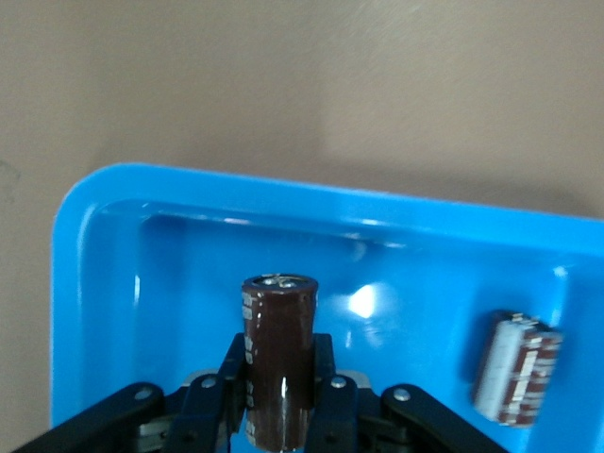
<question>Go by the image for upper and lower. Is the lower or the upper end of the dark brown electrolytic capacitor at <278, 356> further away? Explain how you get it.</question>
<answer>Ends: upper <276, 274>; lower <281, 451>
Axis, lower to upper (right, down, forward): [-0.02, -1.00, -0.07]
Result: Lower</answer>
